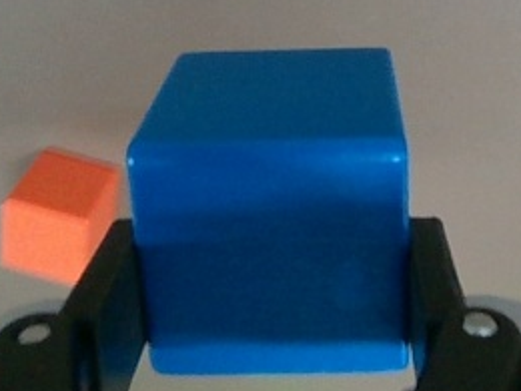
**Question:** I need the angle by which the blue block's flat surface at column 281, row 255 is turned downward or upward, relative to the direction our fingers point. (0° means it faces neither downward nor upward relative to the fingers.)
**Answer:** 4° downward

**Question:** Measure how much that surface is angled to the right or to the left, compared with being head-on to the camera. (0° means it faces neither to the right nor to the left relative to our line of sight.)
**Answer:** 6° to the left

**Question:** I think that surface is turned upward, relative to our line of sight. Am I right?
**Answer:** No

